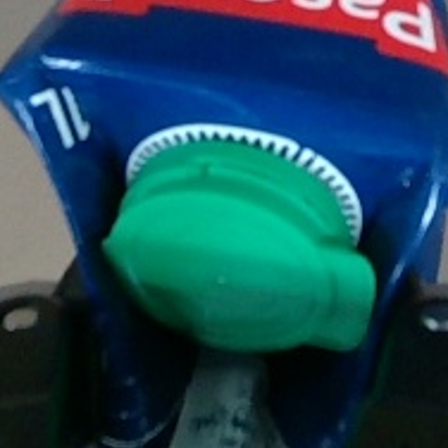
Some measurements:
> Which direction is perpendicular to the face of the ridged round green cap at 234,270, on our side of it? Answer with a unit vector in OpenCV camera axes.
x=-0.20, y=0.65, z=-0.73
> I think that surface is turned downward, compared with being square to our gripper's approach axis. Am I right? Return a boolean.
True
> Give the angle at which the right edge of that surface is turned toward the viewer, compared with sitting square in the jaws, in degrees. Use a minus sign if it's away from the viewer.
8
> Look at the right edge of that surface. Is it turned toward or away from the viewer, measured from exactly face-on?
Toward the viewer.
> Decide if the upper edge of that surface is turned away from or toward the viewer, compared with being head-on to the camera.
Toward the viewer.
